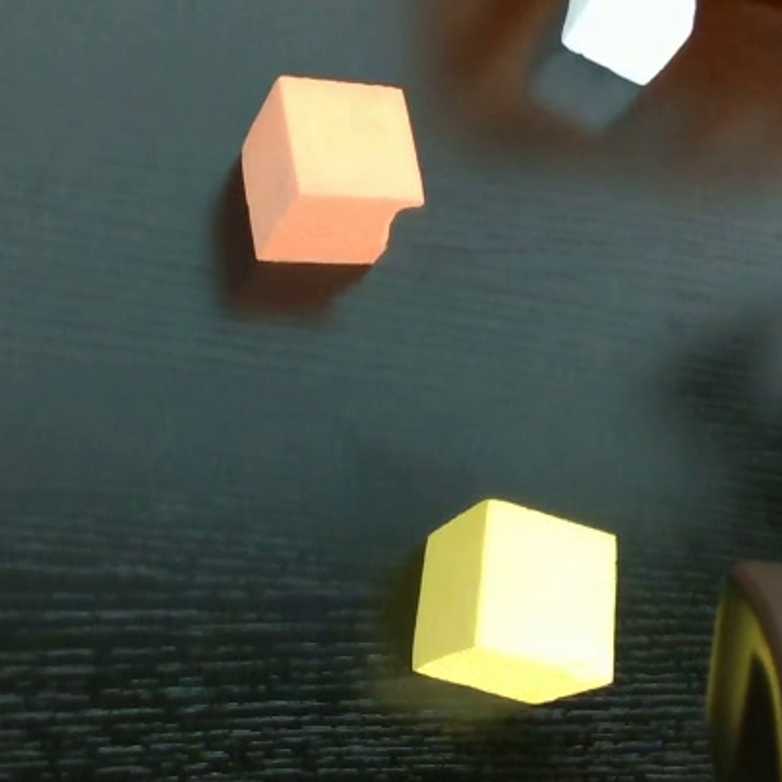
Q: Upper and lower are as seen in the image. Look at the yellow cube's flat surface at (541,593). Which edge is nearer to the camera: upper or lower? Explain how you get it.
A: Normal (right, down, forward): [0.39, -0.39, -0.83]
Result: Lower
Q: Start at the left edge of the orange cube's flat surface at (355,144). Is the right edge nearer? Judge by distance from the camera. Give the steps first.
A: Normal (right, down, forward): [0.39, -0.39, -0.83]
Result: No
